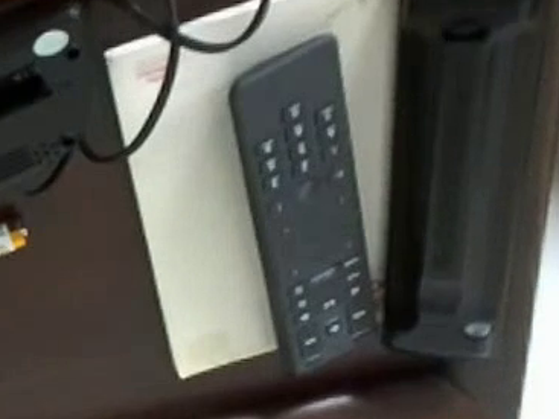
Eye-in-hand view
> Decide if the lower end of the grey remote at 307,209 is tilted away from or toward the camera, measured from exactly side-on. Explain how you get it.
Ends: lower 333,368; upper 281,47
Axis, upper to lower (right, down, forward): (0.16, 0.77, 0.62)
Result: Away from the camera.
